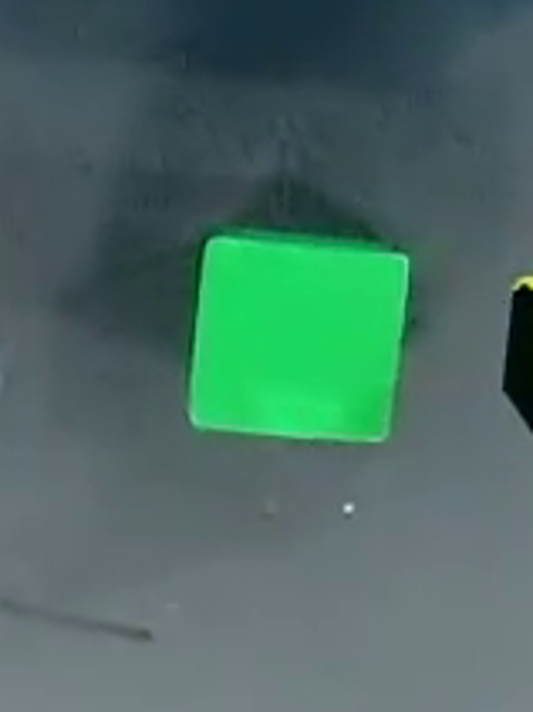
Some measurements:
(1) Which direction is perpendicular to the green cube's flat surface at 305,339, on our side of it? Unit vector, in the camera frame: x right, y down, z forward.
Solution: [0.00, 0.23, -0.97]
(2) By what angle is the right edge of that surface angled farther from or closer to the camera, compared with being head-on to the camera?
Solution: farther by 3 deg
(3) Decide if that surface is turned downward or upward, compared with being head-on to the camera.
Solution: down
